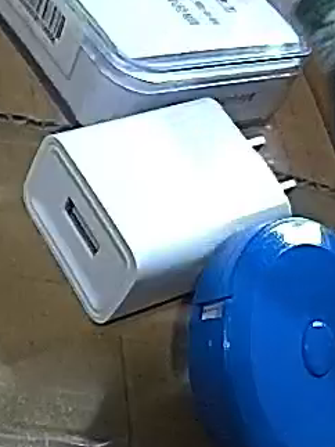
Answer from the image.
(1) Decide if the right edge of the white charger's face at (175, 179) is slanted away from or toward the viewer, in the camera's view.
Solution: away
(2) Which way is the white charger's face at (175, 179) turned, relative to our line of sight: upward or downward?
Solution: up
